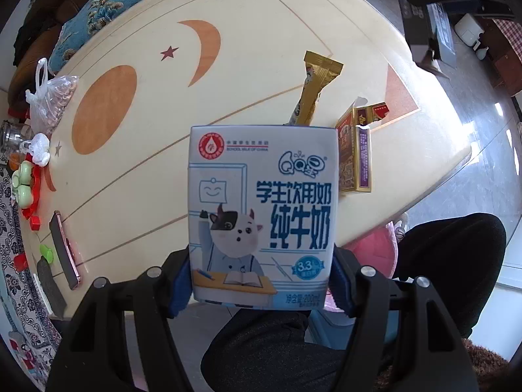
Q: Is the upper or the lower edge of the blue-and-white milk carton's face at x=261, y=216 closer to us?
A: upper
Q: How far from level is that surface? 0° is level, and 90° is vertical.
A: 8°
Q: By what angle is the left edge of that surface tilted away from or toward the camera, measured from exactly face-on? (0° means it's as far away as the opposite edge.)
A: away by 4°
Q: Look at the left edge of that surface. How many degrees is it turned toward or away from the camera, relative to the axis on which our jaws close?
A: away by 4°
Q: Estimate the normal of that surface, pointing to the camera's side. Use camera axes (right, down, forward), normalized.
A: (-0.06, 0.08, -0.99)
